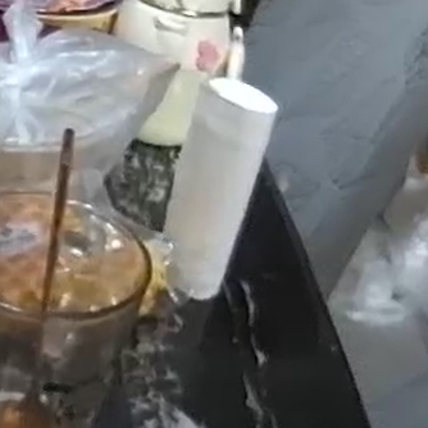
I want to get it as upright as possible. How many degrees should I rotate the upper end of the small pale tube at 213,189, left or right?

Turn it 3 degrees right.

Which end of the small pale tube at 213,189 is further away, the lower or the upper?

Lower.

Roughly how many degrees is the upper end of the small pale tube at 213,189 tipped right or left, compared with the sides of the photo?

13 degrees right.

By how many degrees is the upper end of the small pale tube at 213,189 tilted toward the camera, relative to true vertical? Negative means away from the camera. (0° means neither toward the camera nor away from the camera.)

-2

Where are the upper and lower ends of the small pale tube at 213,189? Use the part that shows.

237,79 and 186,297

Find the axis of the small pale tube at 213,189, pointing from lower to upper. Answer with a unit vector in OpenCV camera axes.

(0.22, -0.86, -0.46)

